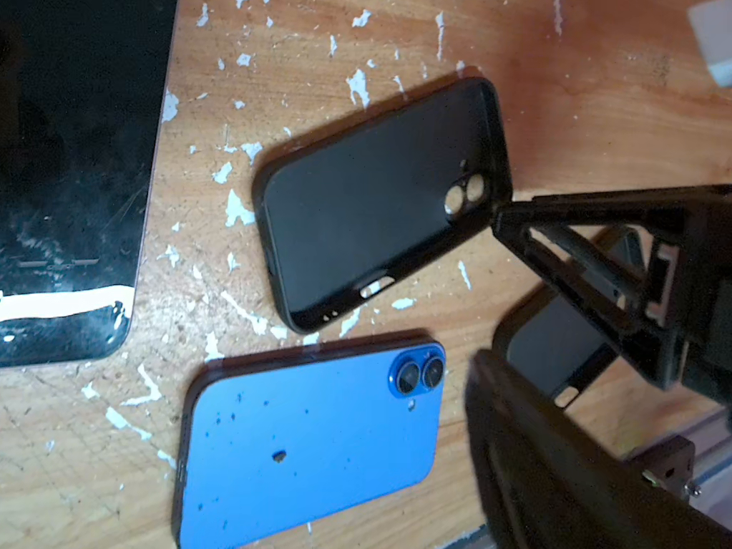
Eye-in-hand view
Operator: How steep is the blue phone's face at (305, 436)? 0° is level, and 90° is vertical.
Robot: 1 degree
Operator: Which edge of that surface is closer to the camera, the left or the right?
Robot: Left
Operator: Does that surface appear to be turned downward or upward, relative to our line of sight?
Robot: Down
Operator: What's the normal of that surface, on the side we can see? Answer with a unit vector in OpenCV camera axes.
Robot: (0.67, 0.30, -0.68)
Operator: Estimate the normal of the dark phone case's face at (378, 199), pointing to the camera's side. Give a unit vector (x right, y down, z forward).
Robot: (0.68, 0.34, -0.65)
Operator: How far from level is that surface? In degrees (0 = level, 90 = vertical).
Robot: 2 degrees
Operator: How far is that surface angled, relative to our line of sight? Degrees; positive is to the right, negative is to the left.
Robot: 47
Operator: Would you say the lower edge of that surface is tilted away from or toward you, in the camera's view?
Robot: Away
